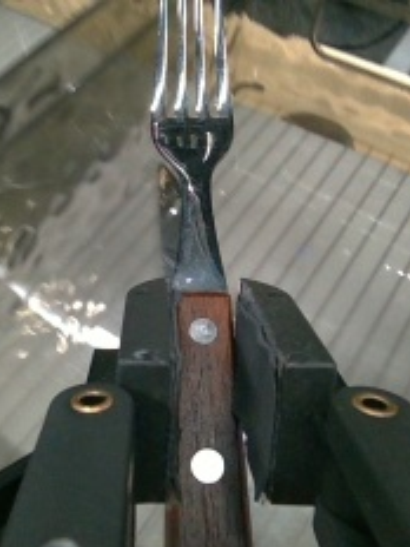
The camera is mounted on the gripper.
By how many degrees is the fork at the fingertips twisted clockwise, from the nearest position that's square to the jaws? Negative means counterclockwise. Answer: 5
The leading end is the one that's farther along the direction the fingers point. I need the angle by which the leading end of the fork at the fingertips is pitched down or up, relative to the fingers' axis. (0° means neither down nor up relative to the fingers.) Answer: Up by 53°
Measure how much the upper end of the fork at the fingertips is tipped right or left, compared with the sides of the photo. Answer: Right by 3°
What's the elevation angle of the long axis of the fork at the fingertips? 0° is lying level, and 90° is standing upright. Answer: 11°
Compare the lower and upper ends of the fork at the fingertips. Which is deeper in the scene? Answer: Upper
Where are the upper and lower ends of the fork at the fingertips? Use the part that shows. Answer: (x=207, y=0) and (x=191, y=291)
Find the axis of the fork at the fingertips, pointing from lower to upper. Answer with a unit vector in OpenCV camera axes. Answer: (0.04, -0.94, 0.35)
